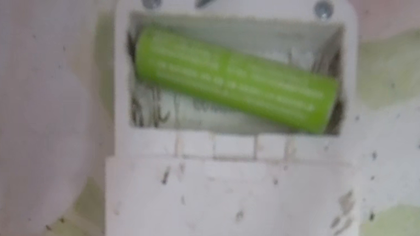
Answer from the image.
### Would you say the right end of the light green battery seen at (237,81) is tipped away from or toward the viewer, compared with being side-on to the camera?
toward the viewer

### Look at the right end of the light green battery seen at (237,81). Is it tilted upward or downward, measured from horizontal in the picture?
downward

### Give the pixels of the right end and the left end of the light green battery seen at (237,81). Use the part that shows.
(333,111) and (135,49)

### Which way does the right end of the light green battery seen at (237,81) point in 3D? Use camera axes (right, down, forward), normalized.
(0.95, 0.25, -0.21)

